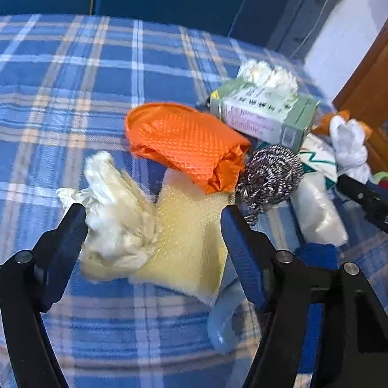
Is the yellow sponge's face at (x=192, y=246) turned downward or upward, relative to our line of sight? up
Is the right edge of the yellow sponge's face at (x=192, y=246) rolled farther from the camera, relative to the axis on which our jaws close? yes
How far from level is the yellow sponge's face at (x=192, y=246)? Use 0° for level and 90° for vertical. 5°
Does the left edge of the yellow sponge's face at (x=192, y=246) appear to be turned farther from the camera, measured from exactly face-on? no
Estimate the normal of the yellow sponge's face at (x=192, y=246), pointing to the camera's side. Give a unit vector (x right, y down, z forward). x=0.39, y=-0.38, z=-0.84
